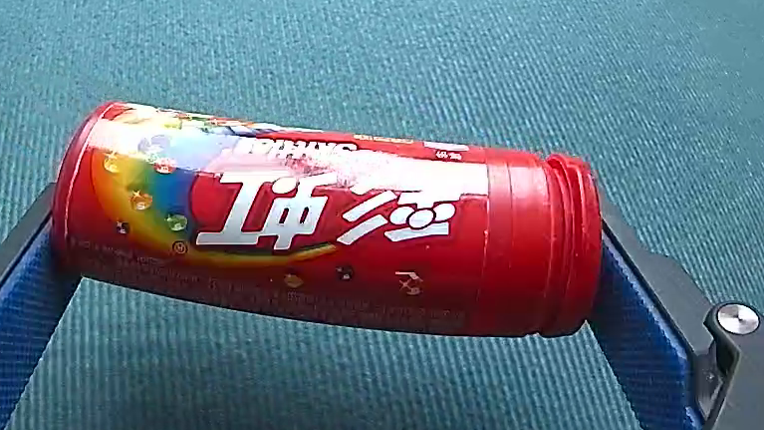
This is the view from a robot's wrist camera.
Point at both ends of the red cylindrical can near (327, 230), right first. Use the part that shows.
(600, 255) and (57, 176)
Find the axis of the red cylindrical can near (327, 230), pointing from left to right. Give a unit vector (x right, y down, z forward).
x=0.99, y=0.13, z=0.06
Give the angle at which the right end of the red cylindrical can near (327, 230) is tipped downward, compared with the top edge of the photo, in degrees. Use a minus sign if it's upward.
8
